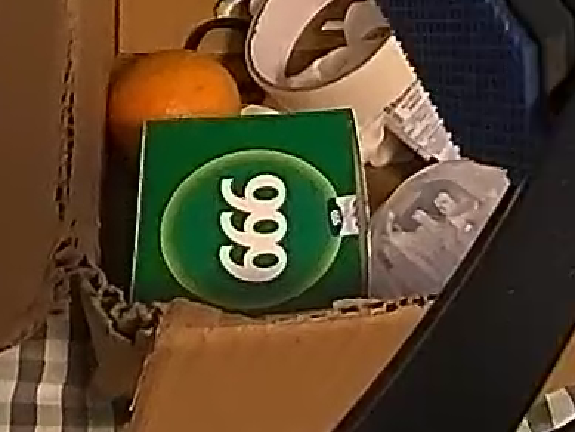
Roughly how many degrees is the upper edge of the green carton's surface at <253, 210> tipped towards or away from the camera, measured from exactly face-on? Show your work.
Normal (right, down, forward): (0.20, -0.33, -0.92)
Result: 20° away
